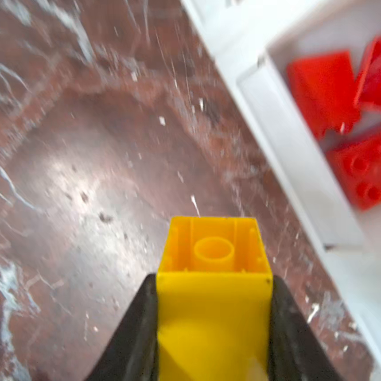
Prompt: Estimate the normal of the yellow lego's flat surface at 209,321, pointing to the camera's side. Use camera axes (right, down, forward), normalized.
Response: x=-0.09, y=0.33, z=-0.94

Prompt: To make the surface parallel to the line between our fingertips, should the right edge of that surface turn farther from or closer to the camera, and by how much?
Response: Turn it farther from the camera by 1°

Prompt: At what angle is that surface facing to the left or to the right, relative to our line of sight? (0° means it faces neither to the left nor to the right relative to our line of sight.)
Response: Left by 2°

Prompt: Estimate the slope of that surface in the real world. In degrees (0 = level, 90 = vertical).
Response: 7°

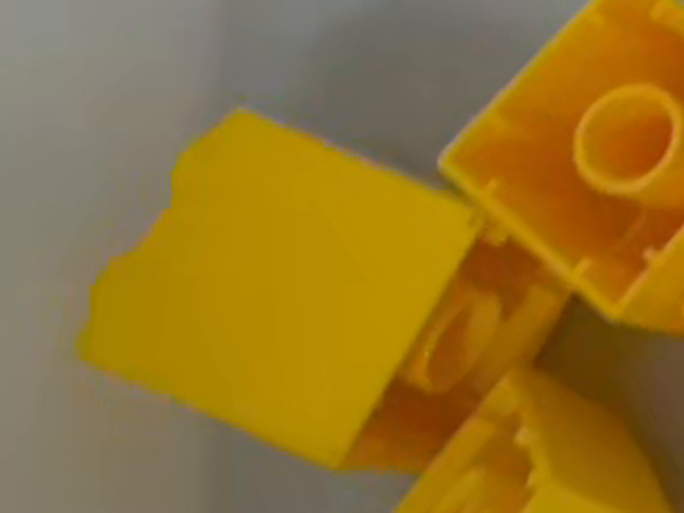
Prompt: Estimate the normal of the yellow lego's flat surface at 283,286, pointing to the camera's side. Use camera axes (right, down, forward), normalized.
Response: x=-0.51, y=-0.17, z=-0.85

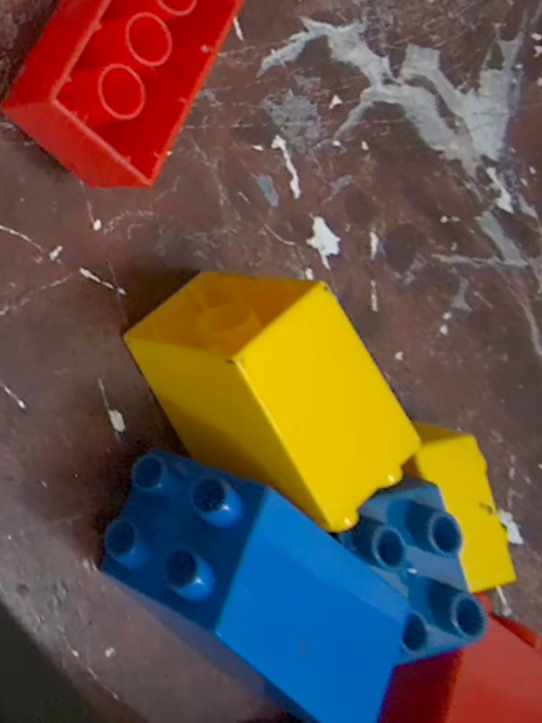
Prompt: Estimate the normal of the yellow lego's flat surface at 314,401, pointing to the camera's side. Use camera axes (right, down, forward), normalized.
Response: x=0.75, y=0.07, z=-0.66

